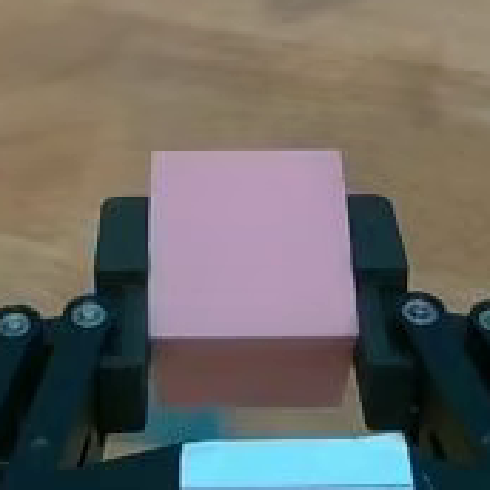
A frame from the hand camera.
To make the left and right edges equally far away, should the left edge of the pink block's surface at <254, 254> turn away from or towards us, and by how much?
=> turn it towards us by 1 degree
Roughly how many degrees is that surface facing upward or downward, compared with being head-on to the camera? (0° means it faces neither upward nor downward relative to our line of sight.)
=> upward by 32 degrees
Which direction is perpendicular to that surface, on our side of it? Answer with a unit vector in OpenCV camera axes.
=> x=-0.03, y=-0.53, z=-0.85
